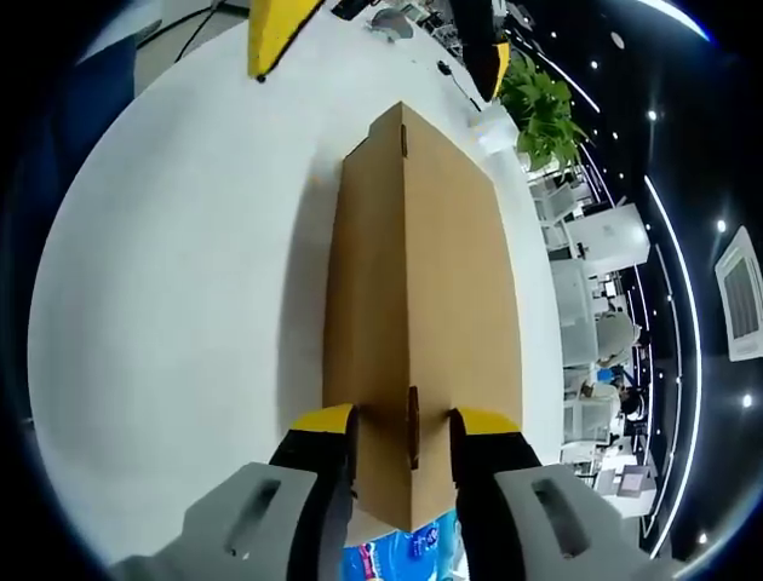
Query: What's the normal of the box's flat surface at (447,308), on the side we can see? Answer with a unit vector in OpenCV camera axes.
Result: (0.62, -0.24, -0.74)
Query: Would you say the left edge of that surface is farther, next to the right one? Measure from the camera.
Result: no
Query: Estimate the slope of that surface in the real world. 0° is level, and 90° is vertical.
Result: 2 deg
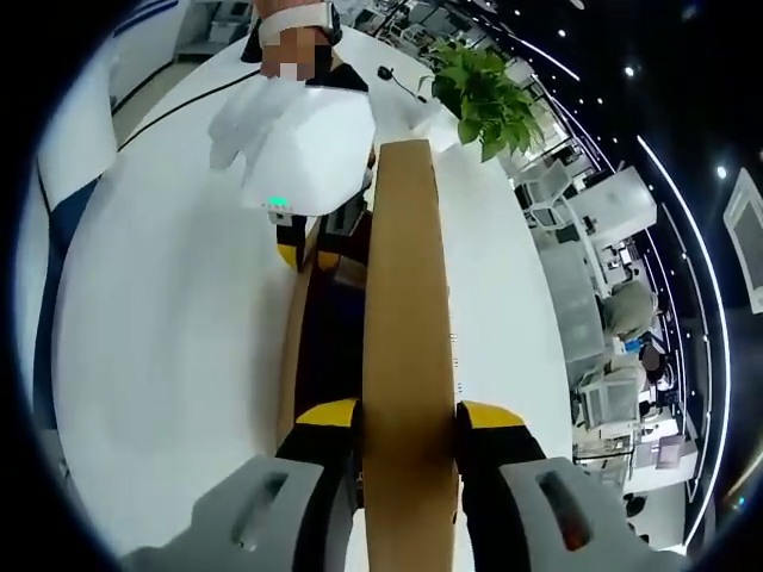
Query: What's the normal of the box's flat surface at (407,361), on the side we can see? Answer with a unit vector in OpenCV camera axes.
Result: (-0.18, -0.44, -0.88)
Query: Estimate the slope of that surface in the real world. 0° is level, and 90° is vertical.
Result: 43 deg
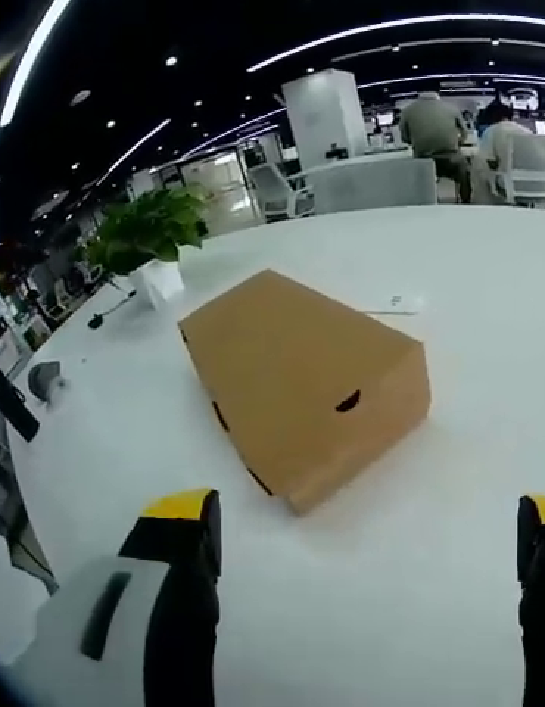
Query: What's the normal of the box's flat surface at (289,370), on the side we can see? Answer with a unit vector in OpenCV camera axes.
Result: (-0.35, -0.72, -0.59)
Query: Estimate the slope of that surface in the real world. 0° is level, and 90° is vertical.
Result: 4 deg
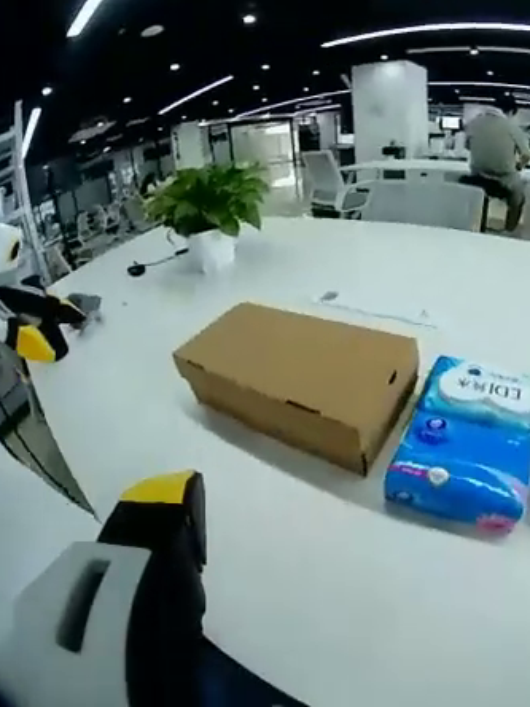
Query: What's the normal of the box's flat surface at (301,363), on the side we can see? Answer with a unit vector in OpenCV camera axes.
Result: (-0.24, -0.78, -0.58)
